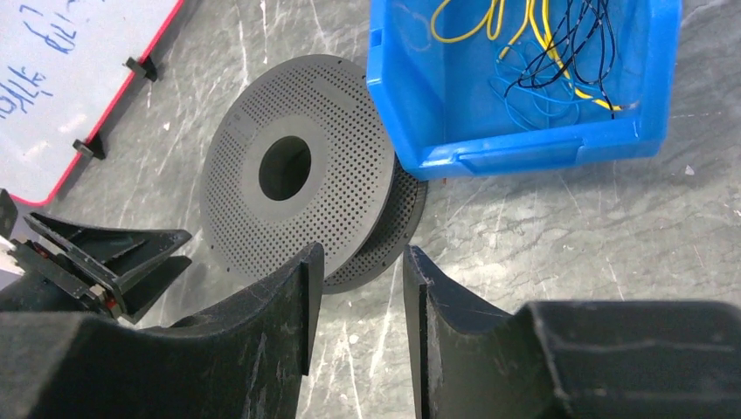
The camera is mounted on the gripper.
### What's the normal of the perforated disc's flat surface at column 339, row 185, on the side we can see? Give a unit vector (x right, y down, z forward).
(-0.48, -0.20, -0.86)

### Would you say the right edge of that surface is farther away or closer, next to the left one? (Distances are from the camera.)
closer

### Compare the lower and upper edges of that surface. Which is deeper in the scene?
upper

